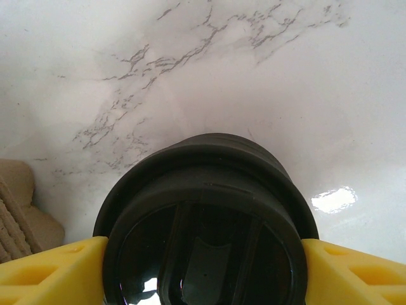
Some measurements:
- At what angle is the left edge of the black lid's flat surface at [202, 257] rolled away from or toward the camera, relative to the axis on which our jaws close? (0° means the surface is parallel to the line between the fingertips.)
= away by 3 deg
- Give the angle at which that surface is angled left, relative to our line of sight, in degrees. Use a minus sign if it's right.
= 4
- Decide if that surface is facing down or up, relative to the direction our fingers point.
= up
